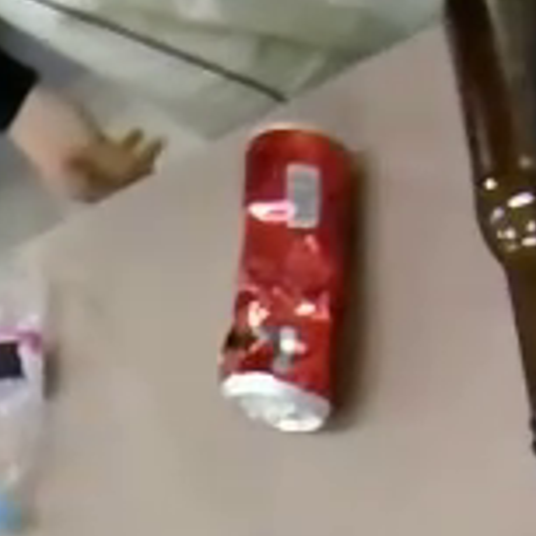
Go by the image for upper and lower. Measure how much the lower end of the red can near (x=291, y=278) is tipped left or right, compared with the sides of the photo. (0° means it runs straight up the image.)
left by 6°
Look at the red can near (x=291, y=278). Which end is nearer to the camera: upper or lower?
lower
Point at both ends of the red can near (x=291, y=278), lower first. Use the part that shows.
(x=272, y=428) and (x=303, y=129)
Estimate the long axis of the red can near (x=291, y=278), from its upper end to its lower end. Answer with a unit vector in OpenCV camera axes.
x=-0.14, y=0.92, z=-0.38
